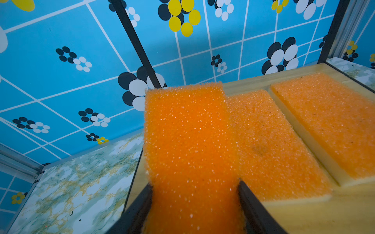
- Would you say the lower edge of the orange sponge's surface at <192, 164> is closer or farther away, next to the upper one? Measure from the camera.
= closer
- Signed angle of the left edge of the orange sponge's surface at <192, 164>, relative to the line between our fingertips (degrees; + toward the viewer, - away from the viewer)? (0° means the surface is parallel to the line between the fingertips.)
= 1
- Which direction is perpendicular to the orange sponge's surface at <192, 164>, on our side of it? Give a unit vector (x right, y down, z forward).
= [-0.03, -0.45, -0.89]
